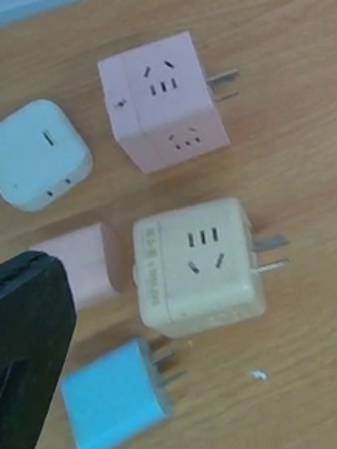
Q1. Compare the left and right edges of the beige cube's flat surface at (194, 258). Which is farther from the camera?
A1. the left edge

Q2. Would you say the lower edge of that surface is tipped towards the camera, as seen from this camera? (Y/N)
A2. Y

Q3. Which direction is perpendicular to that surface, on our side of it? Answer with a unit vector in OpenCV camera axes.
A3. (-0.28, -0.28, -0.92)

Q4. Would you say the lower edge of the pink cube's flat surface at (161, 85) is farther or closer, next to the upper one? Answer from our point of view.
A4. closer

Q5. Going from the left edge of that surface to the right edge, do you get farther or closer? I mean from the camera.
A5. closer

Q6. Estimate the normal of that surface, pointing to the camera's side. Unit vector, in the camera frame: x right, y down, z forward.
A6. (-0.28, -0.28, -0.92)

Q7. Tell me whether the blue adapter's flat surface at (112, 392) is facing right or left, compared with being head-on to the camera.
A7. left

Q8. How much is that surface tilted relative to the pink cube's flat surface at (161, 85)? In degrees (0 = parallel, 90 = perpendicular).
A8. 1 deg

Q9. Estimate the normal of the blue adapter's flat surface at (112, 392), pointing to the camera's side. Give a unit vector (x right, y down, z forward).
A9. (-0.29, -0.30, -0.91)

